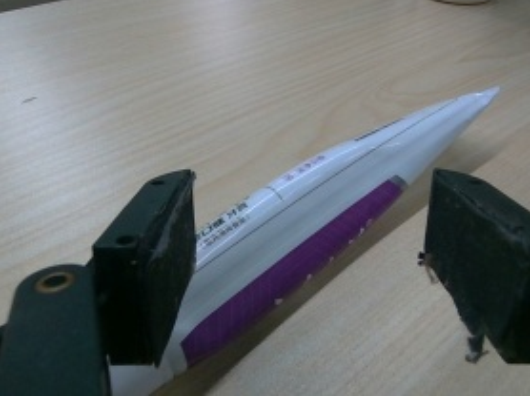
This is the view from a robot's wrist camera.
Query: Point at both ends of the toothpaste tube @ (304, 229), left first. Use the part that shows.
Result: (112, 390) and (486, 76)
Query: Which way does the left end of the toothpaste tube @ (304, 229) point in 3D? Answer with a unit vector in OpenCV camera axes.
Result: (-0.74, 0.54, -0.41)
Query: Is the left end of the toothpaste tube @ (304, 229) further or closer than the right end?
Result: closer
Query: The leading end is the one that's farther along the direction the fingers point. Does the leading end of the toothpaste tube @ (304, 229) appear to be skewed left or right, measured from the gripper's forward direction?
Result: right
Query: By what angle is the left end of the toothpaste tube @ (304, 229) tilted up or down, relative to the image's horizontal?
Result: down by 40 deg
